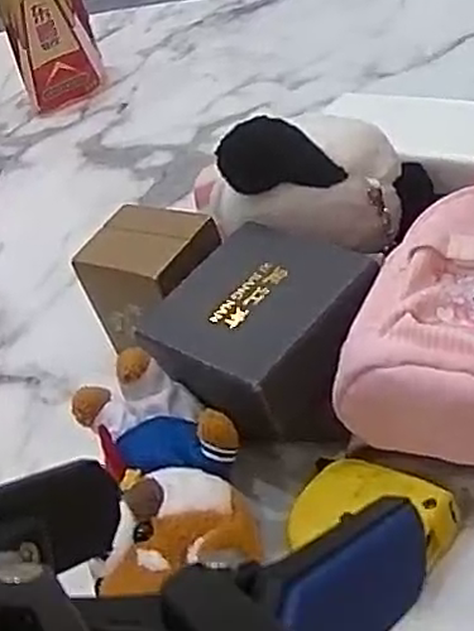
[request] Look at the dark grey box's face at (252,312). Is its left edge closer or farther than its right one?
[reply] Farther.
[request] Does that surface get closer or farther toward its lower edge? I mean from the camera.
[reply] Closer.
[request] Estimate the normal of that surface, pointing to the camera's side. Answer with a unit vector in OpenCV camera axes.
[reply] [-0.34, -0.72, -0.61]
